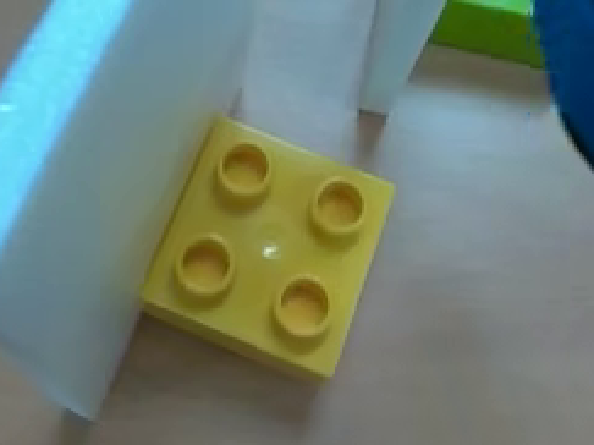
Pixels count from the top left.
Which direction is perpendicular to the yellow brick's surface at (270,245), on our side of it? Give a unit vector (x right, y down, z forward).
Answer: (0.11, -0.18, -0.98)
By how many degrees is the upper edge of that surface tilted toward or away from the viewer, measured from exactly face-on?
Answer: 9 degrees away from the viewer.
